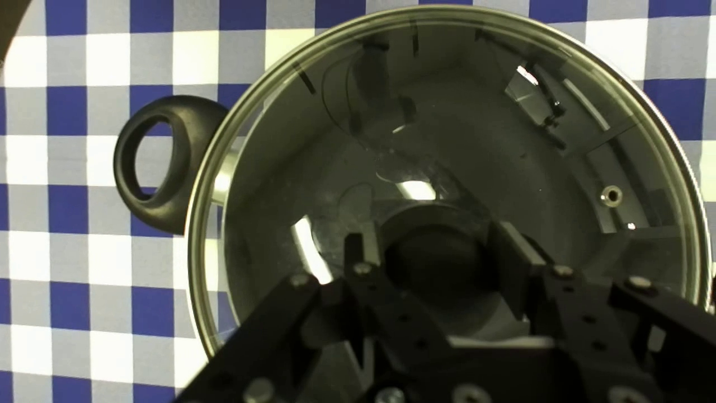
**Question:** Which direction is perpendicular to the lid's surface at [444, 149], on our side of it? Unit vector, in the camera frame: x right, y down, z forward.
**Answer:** [-0.14, 0.02, -0.99]

